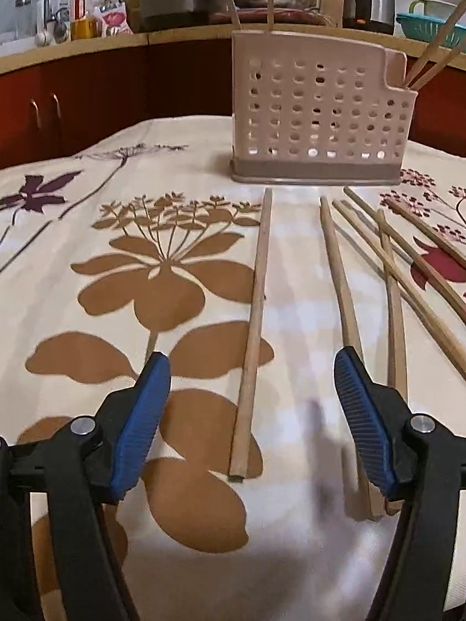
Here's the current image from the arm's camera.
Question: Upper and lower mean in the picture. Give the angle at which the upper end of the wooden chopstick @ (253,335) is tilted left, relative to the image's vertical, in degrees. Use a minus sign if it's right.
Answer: -6

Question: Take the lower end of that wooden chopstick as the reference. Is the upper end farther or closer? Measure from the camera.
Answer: Farther.

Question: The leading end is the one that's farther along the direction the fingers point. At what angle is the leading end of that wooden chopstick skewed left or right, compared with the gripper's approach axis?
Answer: Right by 6°.

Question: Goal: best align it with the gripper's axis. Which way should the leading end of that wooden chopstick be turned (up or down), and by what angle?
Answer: Turn it down by 24°.

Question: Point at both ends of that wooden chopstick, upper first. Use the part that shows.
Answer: (268,188) and (236,481)

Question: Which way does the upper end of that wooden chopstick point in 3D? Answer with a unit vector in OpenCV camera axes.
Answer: (0.13, -0.71, 0.69)

